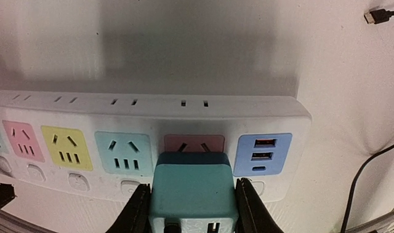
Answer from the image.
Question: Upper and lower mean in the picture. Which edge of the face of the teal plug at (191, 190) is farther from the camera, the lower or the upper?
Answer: Upper.

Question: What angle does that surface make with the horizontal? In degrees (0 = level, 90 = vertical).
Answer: 84 degrees.

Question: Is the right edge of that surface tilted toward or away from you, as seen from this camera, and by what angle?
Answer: 1 degree away.

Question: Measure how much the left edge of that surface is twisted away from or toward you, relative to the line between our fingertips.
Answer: 2 degrees toward.

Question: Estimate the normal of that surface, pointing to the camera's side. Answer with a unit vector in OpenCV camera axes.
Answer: [0.03, -0.81, -0.59]

